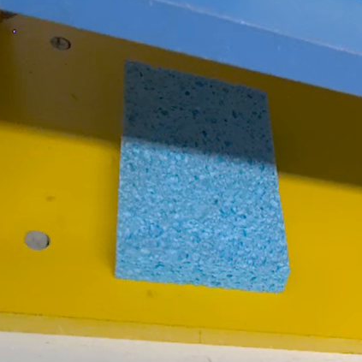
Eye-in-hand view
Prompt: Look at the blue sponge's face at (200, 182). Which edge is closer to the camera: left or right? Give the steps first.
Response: Normal (right, down, forward): [0.15, -0.70, -0.69]
Result: The left edge.

